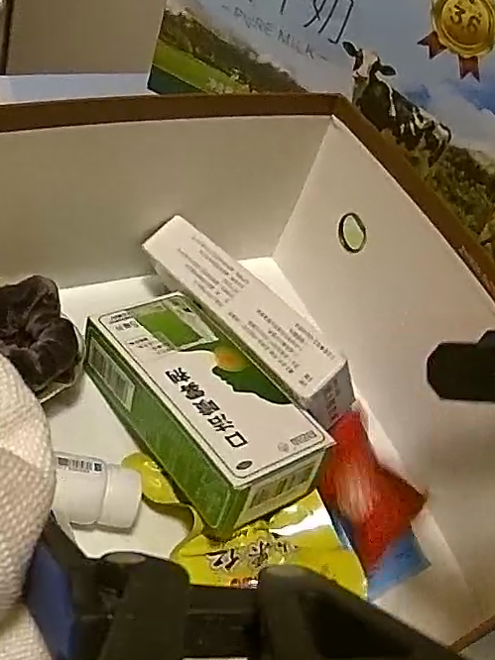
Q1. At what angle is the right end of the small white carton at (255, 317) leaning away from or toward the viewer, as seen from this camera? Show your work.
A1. Ends: right (350, 408); left (155, 230)
Axis, left to right (right, down, forward): [0.63, 0.56, -0.54]
Result: toward the viewer by 34°

